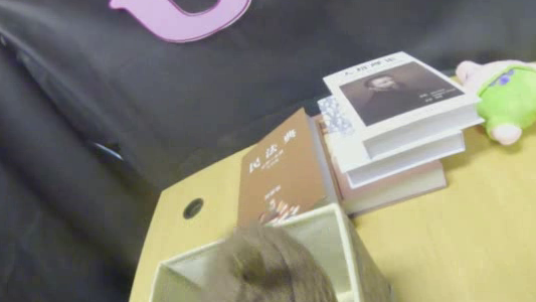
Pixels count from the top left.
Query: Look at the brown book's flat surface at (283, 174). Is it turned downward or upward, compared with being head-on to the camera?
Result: up
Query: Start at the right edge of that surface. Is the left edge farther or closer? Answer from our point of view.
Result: farther
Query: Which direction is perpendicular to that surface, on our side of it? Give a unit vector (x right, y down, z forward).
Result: [-0.73, -0.56, -0.38]
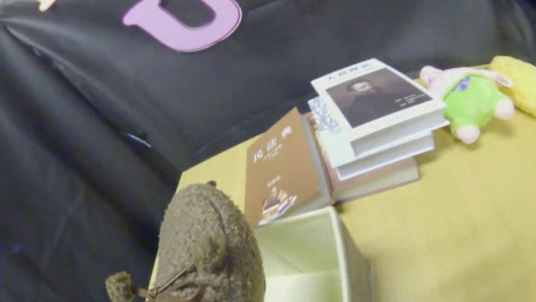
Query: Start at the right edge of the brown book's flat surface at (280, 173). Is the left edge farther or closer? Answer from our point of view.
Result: farther
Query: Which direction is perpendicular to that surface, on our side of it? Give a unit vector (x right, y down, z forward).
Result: [-0.74, -0.52, -0.42]
